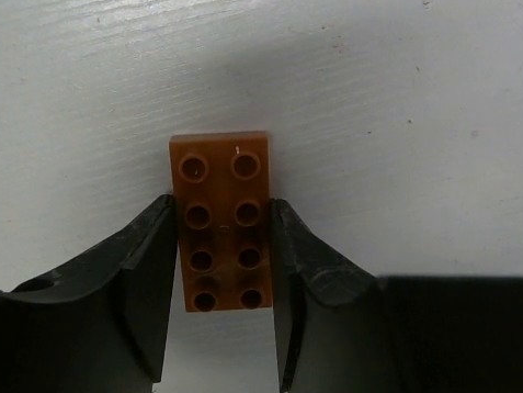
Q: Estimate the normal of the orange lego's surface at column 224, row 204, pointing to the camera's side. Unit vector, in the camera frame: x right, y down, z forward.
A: x=0.07, y=0.35, z=-0.93
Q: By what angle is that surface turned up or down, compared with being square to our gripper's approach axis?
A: 35 degrees up.
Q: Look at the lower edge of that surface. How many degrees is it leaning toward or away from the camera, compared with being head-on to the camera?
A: 21 degrees away.
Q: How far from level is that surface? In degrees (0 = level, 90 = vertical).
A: 2 degrees.
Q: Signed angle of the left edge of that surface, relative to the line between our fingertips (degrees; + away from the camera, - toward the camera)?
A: -2
